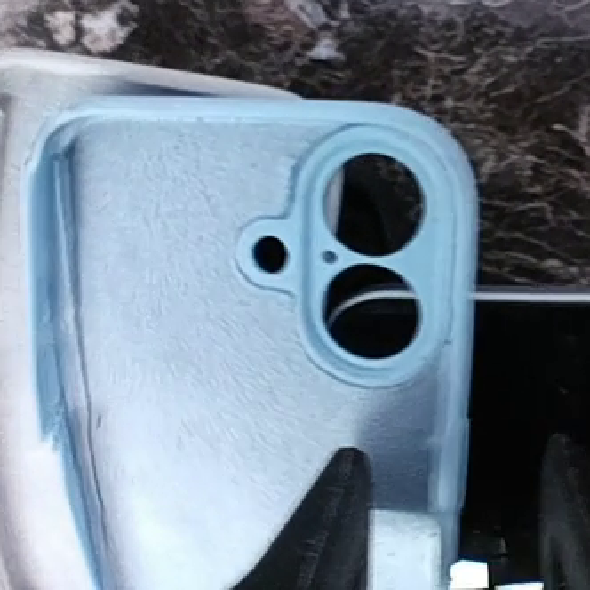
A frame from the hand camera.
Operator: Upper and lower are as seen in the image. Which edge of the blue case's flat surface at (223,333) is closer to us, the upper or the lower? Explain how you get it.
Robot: Normal (right, down, forward): x=-0.24, y=0.23, z=-0.94
Result: the upper edge
